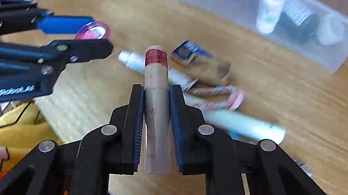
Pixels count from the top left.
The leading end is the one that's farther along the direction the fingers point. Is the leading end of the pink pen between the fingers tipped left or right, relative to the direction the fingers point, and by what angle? Left by 2 deg
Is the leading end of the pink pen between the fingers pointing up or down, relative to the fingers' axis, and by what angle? Up by 36 deg
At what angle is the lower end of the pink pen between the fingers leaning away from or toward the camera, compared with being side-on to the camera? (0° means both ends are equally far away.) Toward by 22 deg
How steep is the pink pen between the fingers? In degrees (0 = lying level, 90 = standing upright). 5 deg
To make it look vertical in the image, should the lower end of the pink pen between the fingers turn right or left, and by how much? Turn it left by 3 deg
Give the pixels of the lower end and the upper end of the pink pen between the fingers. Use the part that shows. (160, 173) and (154, 46)
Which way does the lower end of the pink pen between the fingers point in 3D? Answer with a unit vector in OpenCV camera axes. [0.09, 0.91, -0.40]
